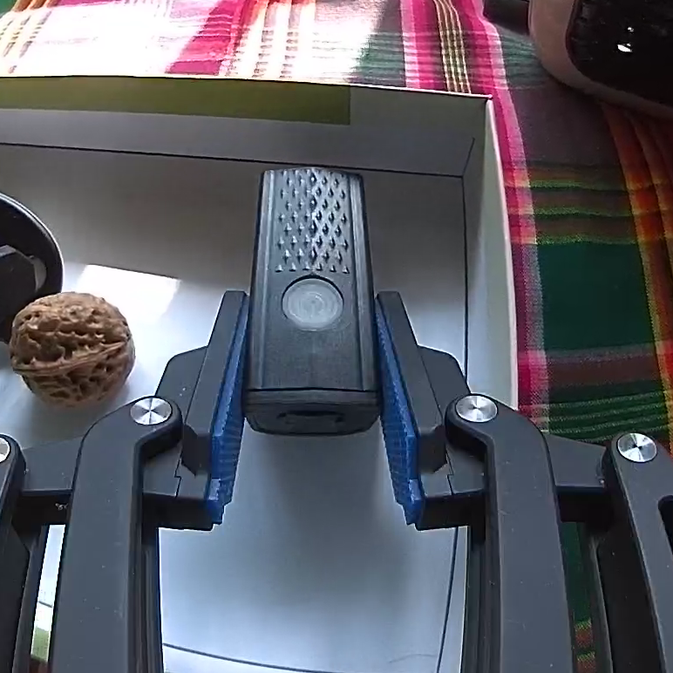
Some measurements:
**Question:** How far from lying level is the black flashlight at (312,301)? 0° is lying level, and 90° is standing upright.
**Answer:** 3°.

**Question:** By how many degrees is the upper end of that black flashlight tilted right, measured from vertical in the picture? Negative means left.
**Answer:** 1

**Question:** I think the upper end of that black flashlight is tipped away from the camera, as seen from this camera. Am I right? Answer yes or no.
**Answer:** Yes.

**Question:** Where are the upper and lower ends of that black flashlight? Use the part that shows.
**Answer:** (314,167) and (309,434)

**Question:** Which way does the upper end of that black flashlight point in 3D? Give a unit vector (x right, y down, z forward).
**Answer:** x=-0.01, y=-0.92, z=0.39

